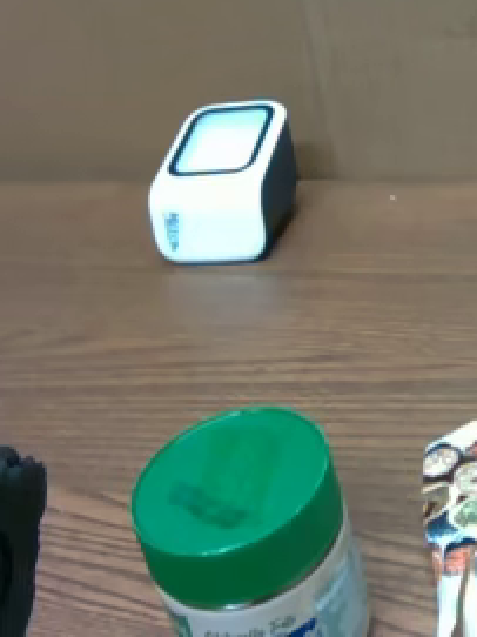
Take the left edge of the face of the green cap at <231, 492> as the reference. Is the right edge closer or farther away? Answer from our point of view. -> closer
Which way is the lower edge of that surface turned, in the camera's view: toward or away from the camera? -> toward the camera
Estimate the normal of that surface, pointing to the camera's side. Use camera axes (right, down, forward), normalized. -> x=-0.26, y=-0.82, z=-0.50
